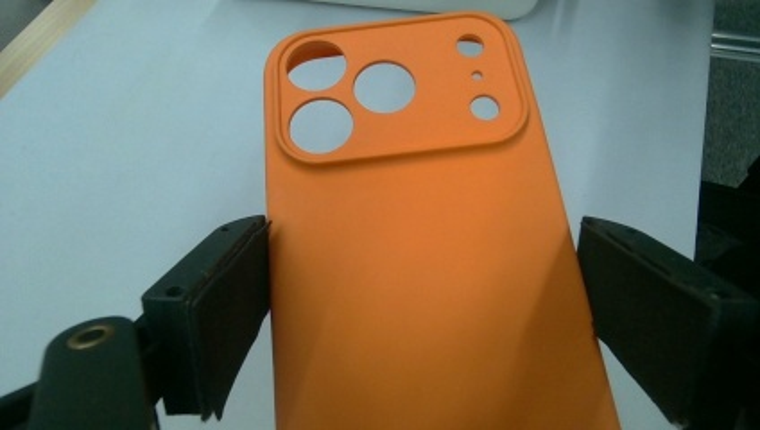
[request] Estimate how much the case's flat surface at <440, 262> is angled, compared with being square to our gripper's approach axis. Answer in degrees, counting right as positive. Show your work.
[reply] Normal (right, down, forward): [-0.02, -0.27, -0.96]
Fingers: [0.00, -0.30, 0.95]
Result: -1
